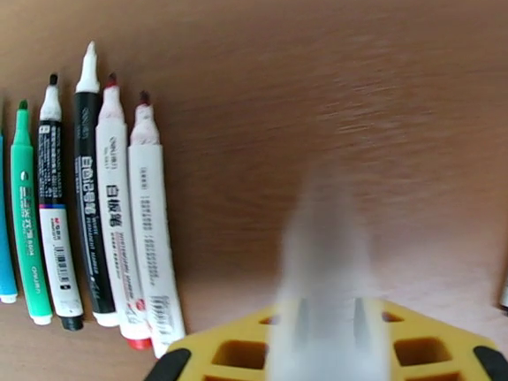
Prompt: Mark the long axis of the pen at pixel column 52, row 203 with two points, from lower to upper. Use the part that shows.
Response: column 74, row 330 and column 54, row 73

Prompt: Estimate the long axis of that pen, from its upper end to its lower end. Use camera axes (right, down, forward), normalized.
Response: x=0.09, y=1.00, z=-0.01

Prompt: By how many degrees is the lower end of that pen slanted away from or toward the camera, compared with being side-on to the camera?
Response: 0°

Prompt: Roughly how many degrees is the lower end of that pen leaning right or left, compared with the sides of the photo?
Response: 5° right

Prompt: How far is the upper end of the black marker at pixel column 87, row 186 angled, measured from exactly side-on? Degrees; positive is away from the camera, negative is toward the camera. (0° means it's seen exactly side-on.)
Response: 3

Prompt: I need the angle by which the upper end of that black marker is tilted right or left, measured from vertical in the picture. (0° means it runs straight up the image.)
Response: 3° left

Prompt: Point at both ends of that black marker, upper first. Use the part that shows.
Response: column 91, row 42 and column 108, row 327

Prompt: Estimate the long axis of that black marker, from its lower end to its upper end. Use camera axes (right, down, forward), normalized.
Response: x=-0.09, y=-1.00, z=0.02

